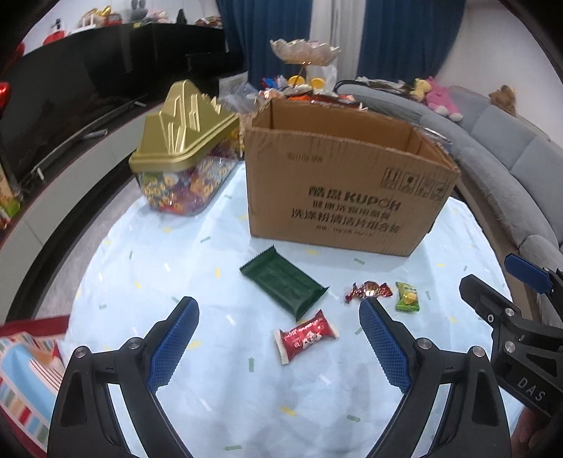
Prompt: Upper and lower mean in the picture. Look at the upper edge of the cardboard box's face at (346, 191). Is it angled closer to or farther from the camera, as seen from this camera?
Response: closer to the camera

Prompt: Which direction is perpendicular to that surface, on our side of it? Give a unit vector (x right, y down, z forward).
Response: x=-0.14, y=0.72, z=-0.68

